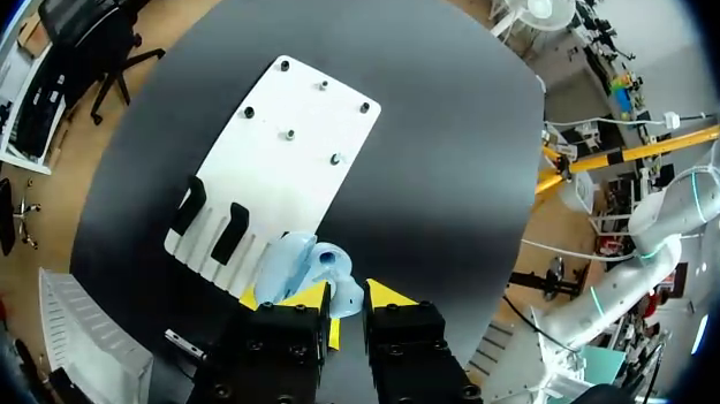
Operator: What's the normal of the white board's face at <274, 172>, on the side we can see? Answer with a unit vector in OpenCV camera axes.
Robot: (0.25, -0.09, -0.96)
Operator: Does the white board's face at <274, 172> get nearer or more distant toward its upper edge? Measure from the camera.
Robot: more distant
